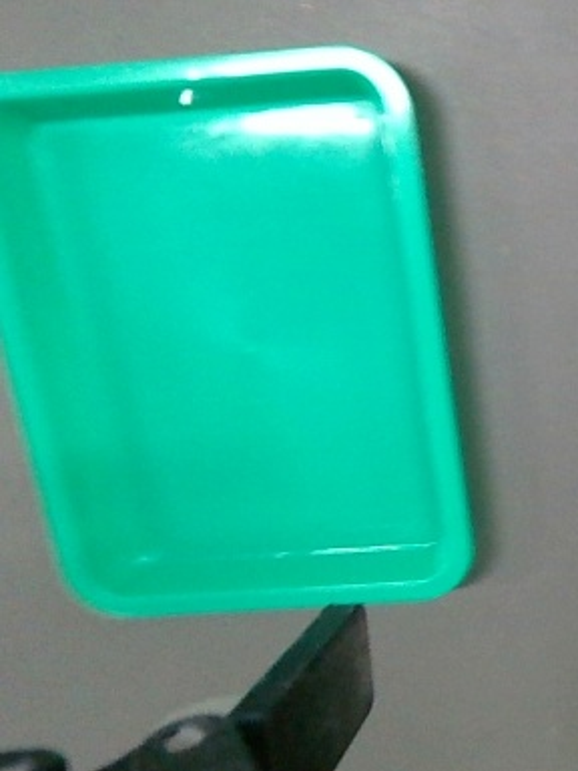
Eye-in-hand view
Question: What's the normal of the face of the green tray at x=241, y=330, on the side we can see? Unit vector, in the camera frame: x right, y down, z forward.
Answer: (-0.42, 0.24, -0.87)

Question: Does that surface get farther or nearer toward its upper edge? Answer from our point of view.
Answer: Nearer.

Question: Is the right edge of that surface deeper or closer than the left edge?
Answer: Closer.

